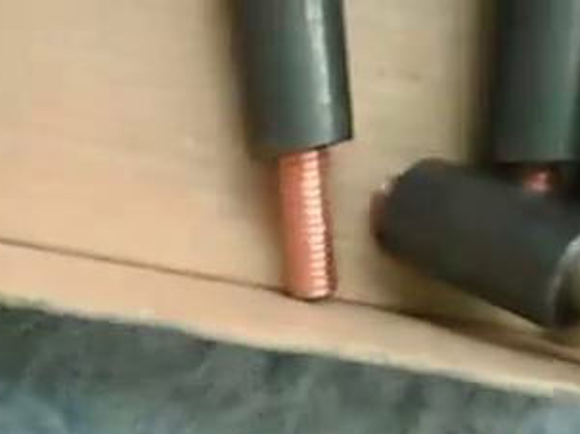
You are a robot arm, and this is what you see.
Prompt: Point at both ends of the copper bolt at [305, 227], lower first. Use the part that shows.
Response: [314, 299] and [296, 152]

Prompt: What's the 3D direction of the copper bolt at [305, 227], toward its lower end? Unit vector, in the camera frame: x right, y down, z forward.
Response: [0.15, 0.98, 0.16]

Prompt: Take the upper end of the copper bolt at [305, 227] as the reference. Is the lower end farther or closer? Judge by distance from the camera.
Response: Farther

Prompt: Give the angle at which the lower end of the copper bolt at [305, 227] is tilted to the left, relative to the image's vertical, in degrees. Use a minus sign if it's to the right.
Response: -7

